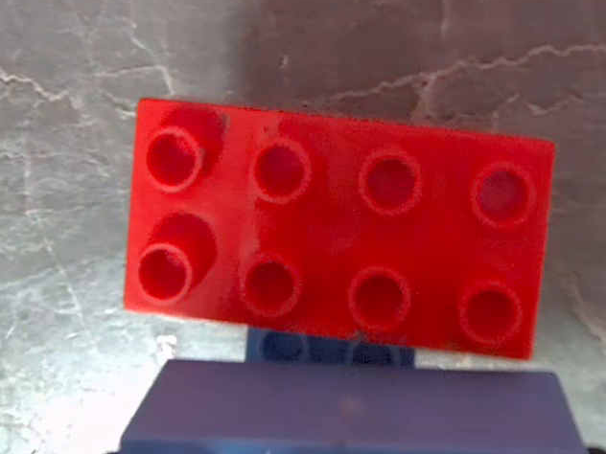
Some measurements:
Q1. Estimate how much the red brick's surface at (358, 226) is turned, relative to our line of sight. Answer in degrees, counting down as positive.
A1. 12

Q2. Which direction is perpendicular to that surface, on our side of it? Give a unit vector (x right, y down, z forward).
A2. x=-0.14, y=0.20, z=-0.97

